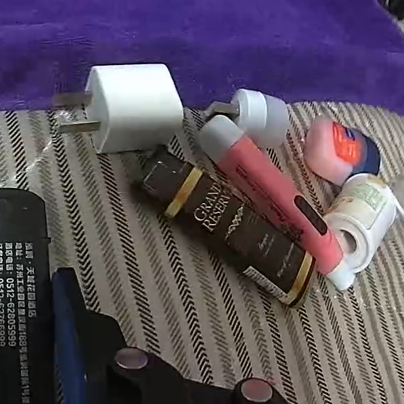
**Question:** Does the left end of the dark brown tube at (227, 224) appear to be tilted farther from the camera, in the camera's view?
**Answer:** No

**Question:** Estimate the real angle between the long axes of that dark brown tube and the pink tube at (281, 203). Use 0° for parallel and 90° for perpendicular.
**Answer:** 10 deg

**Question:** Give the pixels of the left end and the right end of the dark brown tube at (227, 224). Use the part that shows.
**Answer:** (145, 158) and (305, 293)

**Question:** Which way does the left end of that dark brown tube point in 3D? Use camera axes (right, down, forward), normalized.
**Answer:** x=-0.78, y=-0.62, z=-0.07

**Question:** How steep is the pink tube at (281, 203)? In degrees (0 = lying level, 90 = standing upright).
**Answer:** 2 deg

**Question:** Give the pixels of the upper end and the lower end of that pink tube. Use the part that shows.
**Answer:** (202, 128) and (353, 283)

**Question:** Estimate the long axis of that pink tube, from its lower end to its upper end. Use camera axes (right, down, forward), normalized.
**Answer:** x=-0.72, y=-0.69, z=0.07

